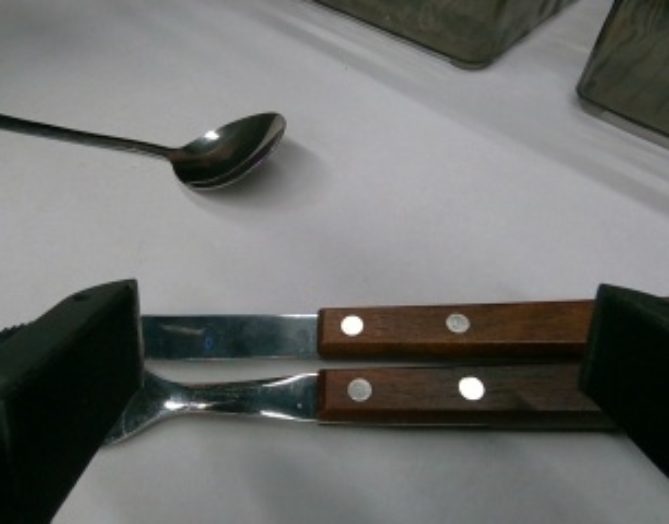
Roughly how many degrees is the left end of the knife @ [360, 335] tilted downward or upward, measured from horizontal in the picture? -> 1° down
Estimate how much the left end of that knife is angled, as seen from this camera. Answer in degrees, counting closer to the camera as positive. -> -4
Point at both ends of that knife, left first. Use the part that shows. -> [142, 339] and [596, 329]
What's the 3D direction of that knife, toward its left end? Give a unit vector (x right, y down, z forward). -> x=-0.99, y=0.04, z=0.11
